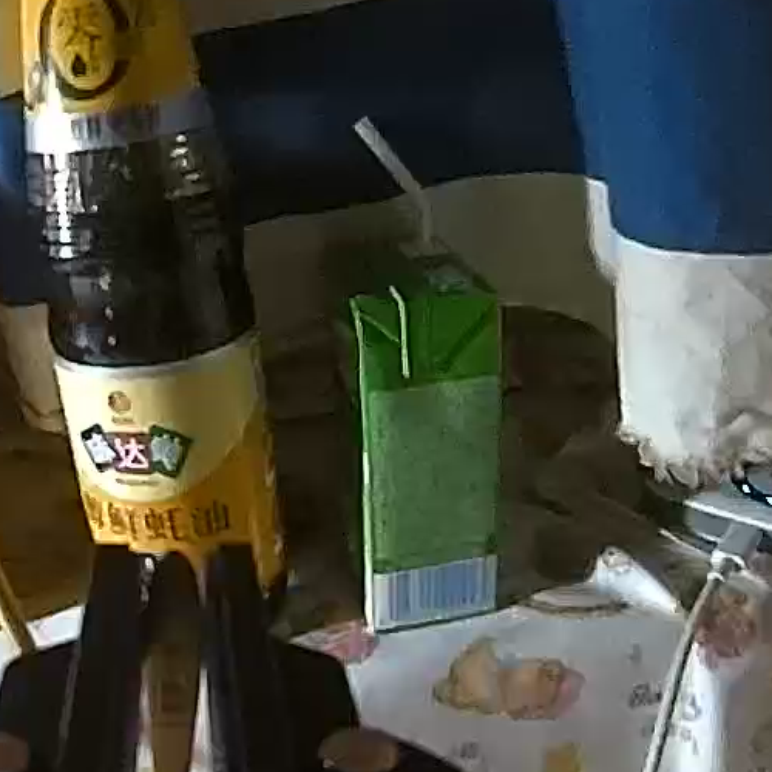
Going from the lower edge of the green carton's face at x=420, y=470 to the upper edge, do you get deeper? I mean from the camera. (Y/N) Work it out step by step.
Normal (right, down, forward): [0.21, 0.39, -0.90]
Result: N

